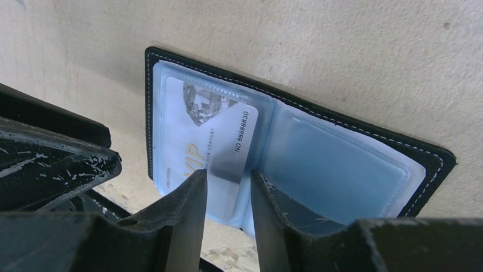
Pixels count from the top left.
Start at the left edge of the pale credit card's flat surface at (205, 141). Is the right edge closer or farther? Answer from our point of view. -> closer
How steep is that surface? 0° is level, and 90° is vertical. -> 2°
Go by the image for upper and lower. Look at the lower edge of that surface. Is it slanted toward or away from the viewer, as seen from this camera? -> away
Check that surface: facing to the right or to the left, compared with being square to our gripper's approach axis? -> left
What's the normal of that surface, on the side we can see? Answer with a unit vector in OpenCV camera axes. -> [-0.42, 0.42, -0.80]
